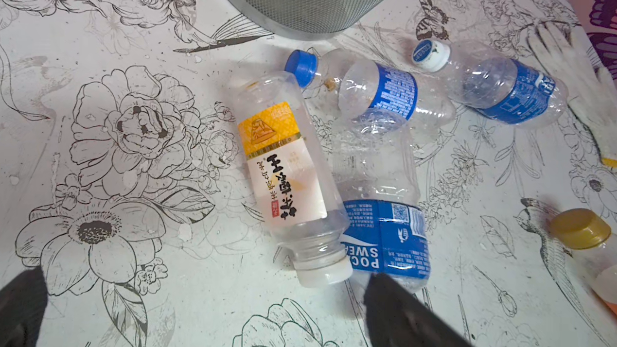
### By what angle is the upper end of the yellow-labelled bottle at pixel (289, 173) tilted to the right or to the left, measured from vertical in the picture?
18 deg to the left

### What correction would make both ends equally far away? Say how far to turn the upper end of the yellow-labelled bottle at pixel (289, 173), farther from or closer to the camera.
0 deg

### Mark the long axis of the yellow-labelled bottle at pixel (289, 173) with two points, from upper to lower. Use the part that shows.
(258, 77) and (325, 285)

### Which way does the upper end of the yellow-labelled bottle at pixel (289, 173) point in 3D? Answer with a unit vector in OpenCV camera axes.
(-0.31, -0.95, -0.01)

